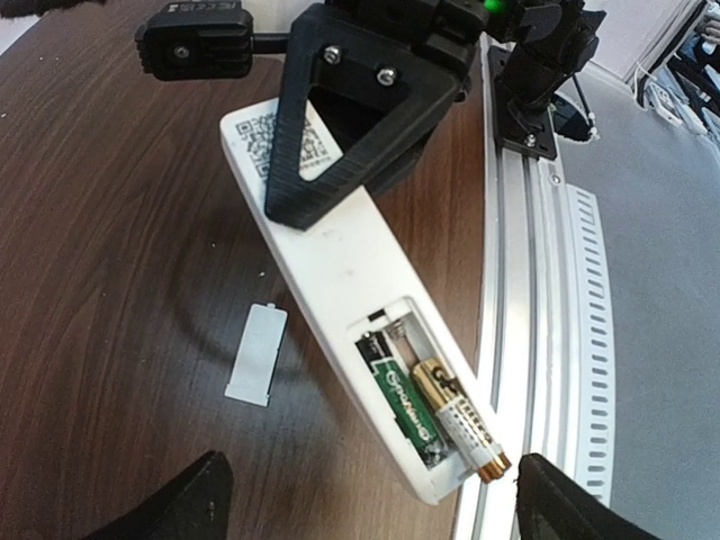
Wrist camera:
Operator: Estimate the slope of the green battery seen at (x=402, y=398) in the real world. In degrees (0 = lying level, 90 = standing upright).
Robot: 9°.
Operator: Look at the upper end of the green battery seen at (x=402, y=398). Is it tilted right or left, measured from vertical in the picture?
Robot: Left.
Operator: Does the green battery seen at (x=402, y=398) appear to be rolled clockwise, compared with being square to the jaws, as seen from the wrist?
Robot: No.
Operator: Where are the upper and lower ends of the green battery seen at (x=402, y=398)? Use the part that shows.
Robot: (x=367, y=333) and (x=439, y=462)
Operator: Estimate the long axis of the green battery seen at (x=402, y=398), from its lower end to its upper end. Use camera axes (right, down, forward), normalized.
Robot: [-0.48, -0.86, 0.17]
